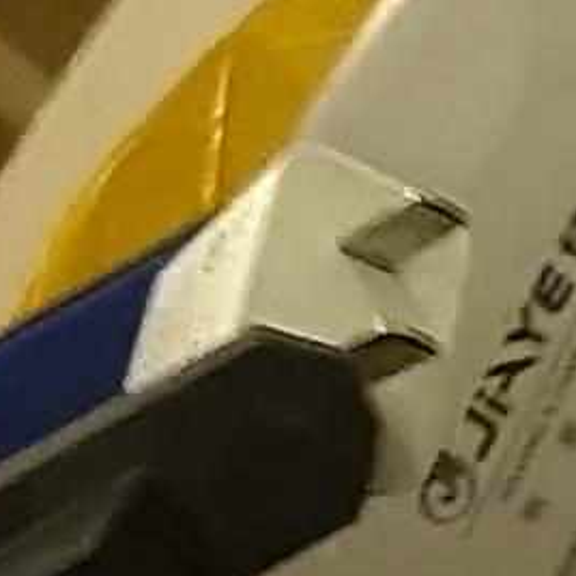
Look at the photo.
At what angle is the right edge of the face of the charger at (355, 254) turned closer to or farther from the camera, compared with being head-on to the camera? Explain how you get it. Normal (right, down, forward): (0.01, -0.43, -0.90)
Result: 4° farther
